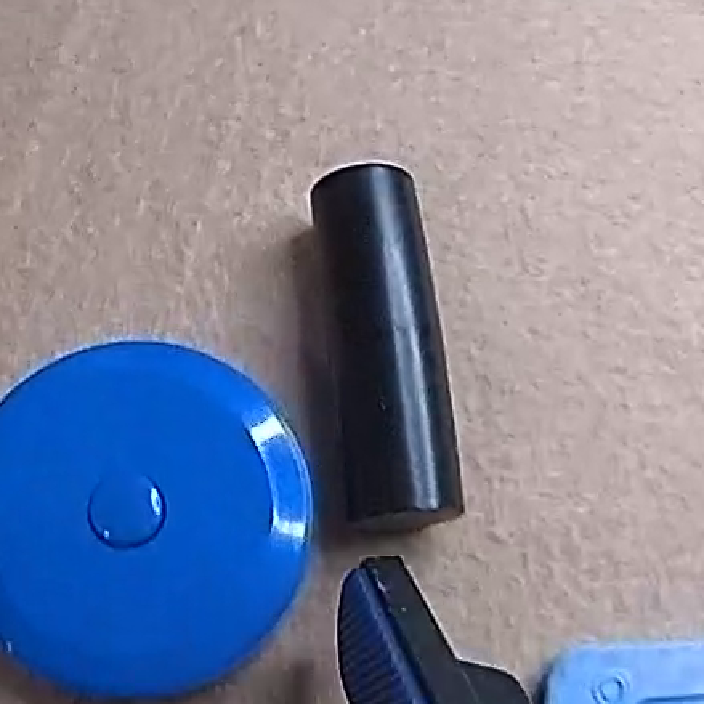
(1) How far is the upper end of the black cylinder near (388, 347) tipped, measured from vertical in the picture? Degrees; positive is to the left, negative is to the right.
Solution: 8
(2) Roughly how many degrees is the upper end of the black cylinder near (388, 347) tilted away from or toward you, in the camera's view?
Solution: 18° away
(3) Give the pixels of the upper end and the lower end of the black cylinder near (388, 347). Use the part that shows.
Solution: (360, 162) and (409, 532)
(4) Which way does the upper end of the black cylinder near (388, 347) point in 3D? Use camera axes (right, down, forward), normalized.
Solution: (-0.12, -0.95, 0.30)
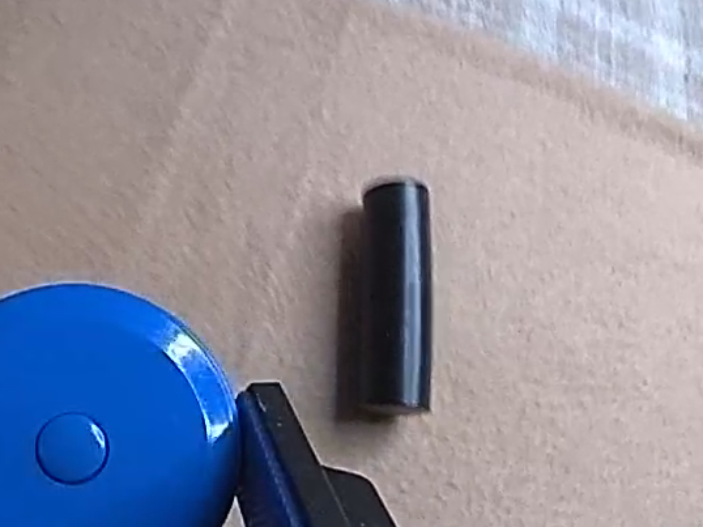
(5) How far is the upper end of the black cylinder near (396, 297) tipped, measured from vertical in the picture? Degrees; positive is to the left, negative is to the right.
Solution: 0
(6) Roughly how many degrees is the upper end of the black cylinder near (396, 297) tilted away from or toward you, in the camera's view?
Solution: 15° away
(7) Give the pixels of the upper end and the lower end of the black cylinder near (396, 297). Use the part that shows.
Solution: (393, 179) and (394, 414)
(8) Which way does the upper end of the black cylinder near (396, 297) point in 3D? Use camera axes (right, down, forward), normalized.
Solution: (0.00, -0.96, 0.29)
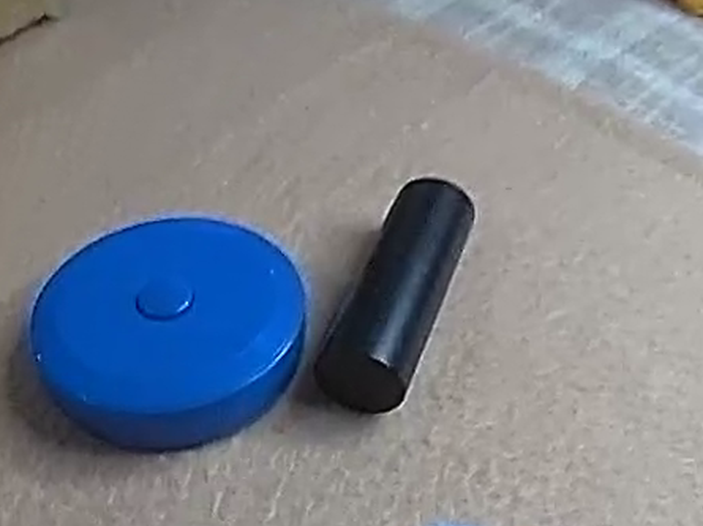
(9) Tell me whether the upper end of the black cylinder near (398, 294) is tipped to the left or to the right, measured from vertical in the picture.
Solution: right
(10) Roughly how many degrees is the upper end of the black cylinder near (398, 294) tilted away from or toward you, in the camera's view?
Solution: 42° away
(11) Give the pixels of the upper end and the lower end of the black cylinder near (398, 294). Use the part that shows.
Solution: (447, 181) and (350, 407)
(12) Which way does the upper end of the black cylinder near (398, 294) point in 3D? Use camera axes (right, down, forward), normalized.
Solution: (0.31, -0.68, 0.67)
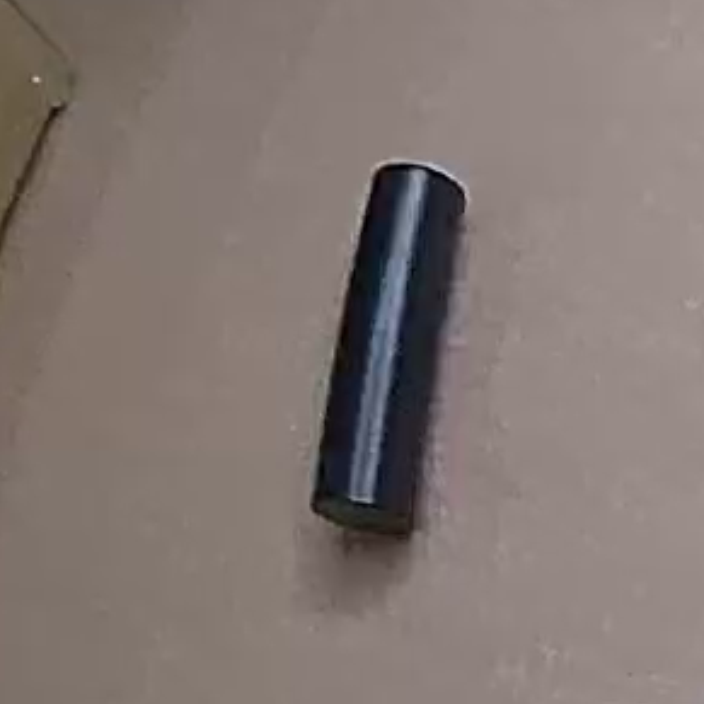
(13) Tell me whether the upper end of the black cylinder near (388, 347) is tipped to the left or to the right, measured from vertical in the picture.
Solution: right
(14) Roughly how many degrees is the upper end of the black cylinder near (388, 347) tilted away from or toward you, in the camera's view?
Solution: 21° away
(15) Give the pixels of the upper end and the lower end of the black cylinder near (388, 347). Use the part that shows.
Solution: (425, 166) and (362, 531)
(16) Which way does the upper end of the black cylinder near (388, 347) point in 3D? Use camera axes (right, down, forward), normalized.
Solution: (0.20, -0.92, 0.35)
